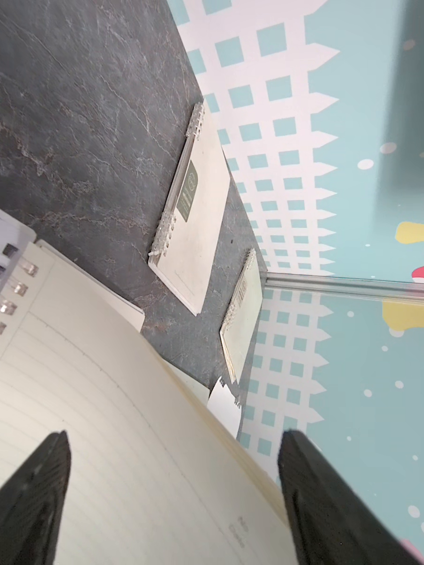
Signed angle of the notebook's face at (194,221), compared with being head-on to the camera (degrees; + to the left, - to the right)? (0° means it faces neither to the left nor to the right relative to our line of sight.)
-67
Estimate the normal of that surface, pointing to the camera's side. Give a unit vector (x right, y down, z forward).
x=0.94, y=0.12, z=-0.32
